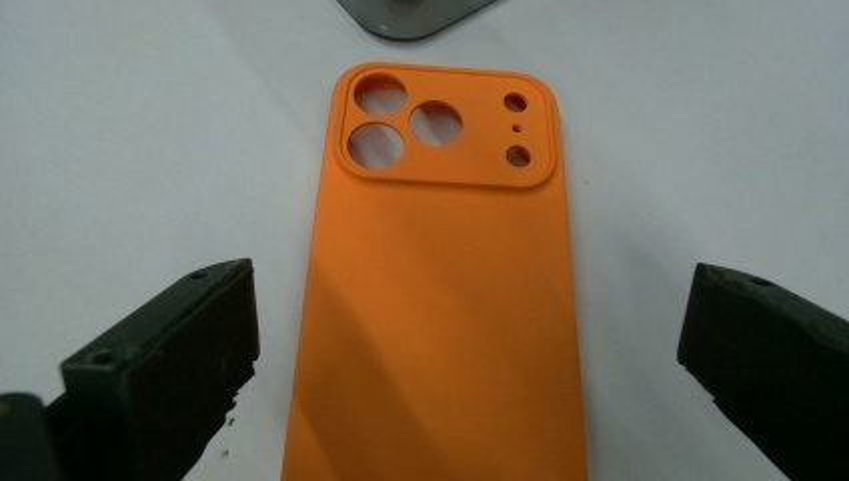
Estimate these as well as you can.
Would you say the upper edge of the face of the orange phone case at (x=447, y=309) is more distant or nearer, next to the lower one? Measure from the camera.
More distant
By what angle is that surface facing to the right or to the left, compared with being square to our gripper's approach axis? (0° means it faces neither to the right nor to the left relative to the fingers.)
3° to the right
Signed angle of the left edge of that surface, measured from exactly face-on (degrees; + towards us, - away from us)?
6
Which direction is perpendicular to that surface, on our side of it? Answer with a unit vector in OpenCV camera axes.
[0.05, -0.31, -0.95]
